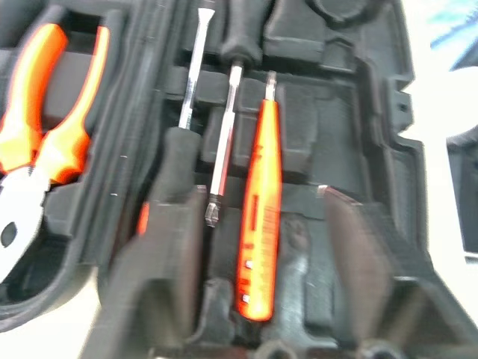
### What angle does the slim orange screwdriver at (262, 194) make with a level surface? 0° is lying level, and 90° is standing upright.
1°

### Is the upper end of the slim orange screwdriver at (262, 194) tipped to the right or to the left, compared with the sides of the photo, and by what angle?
To the right by 4°

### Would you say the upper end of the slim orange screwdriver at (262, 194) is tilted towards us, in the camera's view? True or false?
False

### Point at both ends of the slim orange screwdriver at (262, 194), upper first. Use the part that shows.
(271, 72) and (252, 320)

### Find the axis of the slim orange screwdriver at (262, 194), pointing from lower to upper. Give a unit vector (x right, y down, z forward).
(0.10, -0.93, 0.34)

